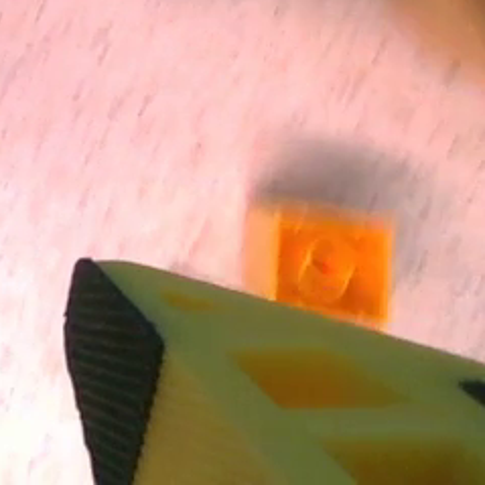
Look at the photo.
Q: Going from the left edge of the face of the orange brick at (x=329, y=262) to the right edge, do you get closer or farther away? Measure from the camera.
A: farther away
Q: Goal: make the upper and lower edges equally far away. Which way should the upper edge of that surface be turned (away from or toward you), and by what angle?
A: turn it 10 degrees away from me
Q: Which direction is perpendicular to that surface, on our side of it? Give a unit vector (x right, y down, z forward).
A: [0.15, 0.16, -0.98]
